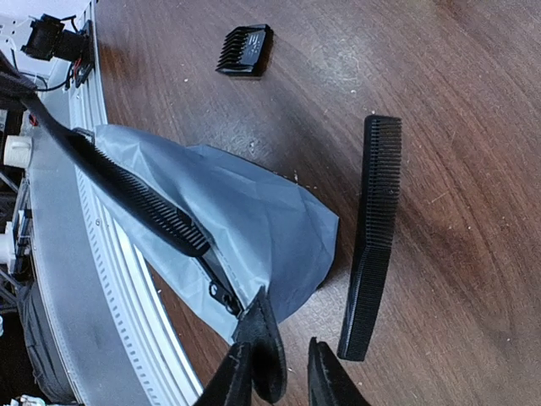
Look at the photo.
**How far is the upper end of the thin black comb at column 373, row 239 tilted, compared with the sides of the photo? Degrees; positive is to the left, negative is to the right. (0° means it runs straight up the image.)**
-8

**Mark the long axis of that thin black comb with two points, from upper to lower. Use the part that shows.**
column 383, row 116 and column 351, row 360

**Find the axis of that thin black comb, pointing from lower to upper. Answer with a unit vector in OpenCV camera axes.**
x=0.10, y=-0.99, z=-0.04

